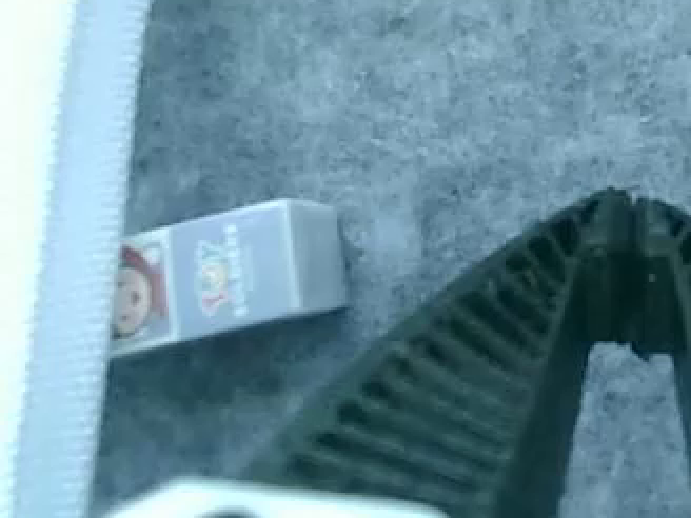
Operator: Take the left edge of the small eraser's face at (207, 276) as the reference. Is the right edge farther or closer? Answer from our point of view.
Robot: Closer.
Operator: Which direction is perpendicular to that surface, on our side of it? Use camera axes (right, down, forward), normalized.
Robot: (-0.40, 0.03, -0.91)
